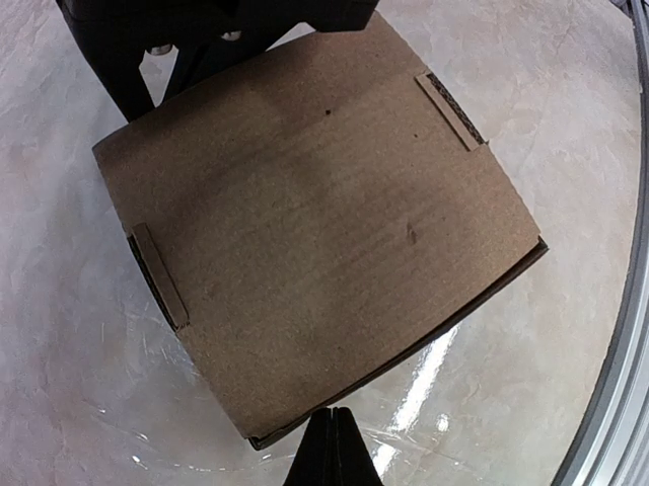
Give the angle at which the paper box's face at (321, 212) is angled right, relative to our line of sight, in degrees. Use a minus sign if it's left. 3
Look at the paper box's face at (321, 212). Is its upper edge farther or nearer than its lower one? farther
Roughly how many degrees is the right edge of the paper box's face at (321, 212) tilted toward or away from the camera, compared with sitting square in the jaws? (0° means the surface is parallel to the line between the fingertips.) away from the camera by 4 degrees
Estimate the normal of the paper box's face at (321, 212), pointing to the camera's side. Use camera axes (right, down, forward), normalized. (0.05, -0.11, -0.99)
